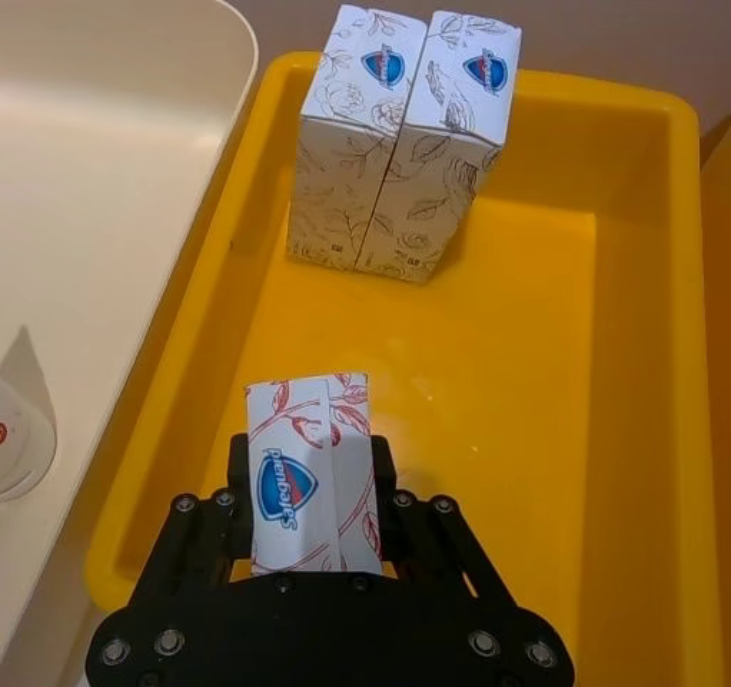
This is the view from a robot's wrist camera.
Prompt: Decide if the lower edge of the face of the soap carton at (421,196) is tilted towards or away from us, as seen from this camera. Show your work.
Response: Normal (right, down, forward): [-0.19, 0.89, -0.42]
Result: away

